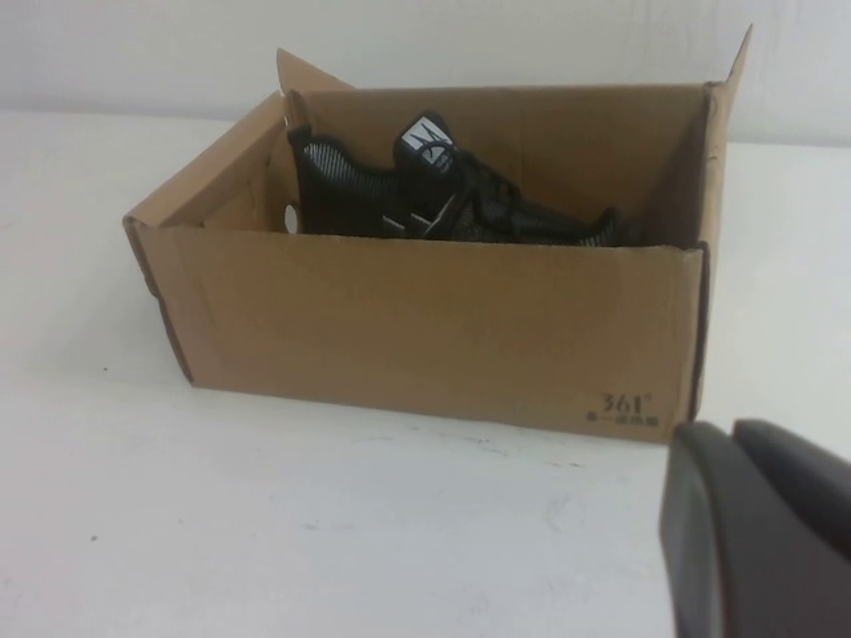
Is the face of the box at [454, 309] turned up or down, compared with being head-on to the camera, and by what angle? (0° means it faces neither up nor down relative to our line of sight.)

down by 38°

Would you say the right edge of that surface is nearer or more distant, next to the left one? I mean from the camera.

nearer

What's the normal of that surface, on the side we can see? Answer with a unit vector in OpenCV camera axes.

[-0.30, 0.61, -0.74]

